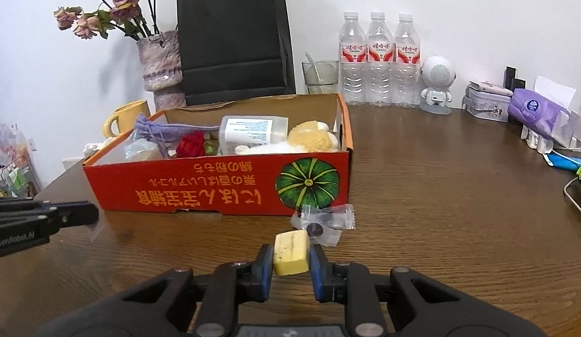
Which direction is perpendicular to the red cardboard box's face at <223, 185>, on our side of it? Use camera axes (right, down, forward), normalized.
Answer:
x=-0.12, y=0.51, z=-0.85
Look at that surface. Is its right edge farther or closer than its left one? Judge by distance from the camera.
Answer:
closer
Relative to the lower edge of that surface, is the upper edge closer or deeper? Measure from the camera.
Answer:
closer
